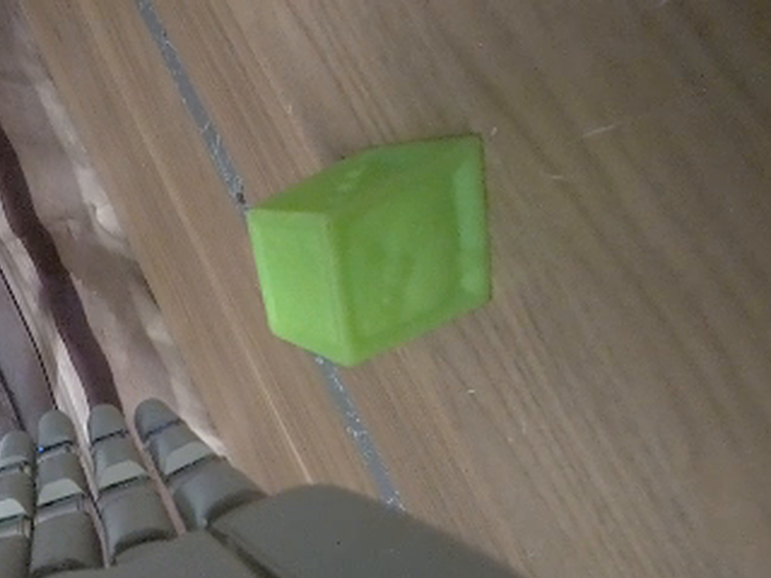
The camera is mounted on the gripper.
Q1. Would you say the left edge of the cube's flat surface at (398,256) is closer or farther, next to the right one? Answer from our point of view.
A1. closer

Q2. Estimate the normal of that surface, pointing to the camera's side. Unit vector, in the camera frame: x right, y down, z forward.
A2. x=0.62, y=0.14, z=-0.77

